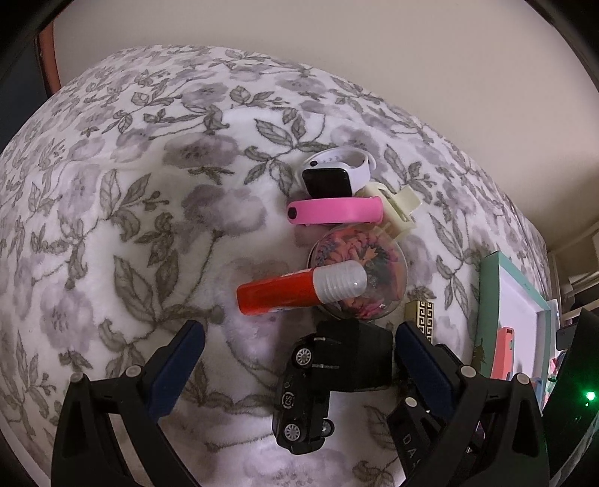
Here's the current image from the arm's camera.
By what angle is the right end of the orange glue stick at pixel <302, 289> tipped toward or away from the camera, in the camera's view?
toward by 22 degrees
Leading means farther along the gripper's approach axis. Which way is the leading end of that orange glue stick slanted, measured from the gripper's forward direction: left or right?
left
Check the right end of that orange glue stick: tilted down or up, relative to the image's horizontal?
up
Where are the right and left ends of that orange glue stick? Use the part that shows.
<366, 274> and <237, 303>
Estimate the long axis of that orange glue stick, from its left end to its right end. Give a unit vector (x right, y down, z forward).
x=0.91, y=-0.27, z=-0.31
